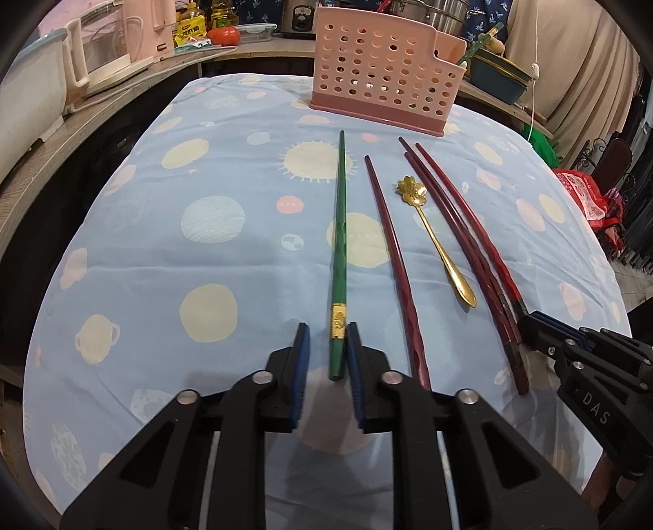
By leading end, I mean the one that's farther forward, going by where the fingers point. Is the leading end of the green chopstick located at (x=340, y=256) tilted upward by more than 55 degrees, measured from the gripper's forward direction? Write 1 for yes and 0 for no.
0
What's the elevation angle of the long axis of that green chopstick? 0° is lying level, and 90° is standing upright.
1 degree
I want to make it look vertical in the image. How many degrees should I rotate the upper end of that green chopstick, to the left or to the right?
turn it to the left by 1 degree
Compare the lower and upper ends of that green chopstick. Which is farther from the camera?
the upper end
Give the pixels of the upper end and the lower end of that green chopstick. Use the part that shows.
(x=341, y=131) and (x=336, y=381)
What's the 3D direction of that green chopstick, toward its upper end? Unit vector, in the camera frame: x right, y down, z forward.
x=0.05, y=-0.83, z=0.56
